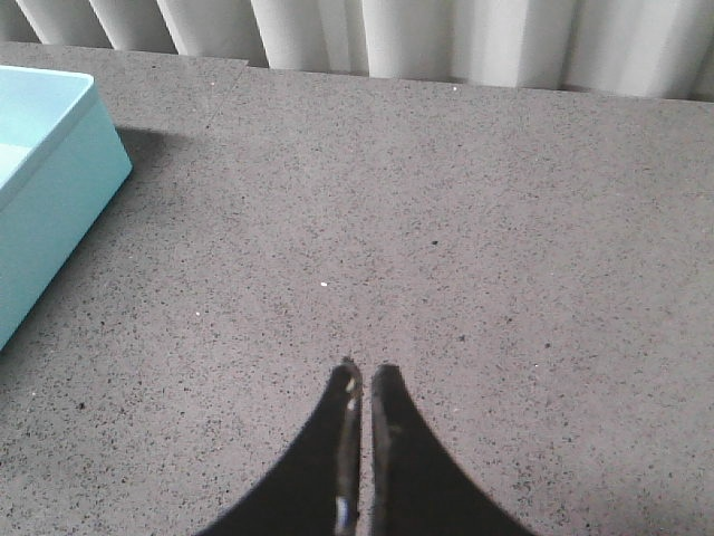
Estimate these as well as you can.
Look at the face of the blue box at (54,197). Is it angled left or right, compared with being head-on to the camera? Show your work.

Normal (right, down, forward): (0.97, 0.18, -0.15)
Result: right

